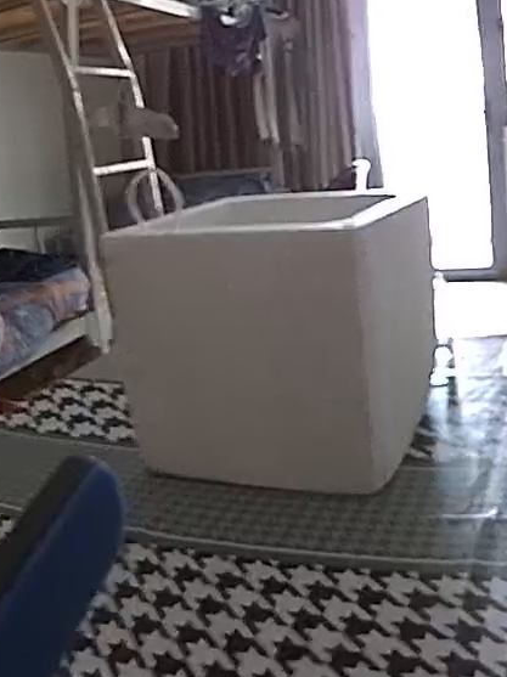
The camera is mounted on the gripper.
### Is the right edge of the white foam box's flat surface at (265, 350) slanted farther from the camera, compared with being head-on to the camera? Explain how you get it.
Normal (right, down, forward): x=-0.45, y=0.30, z=-0.84
Result: nope

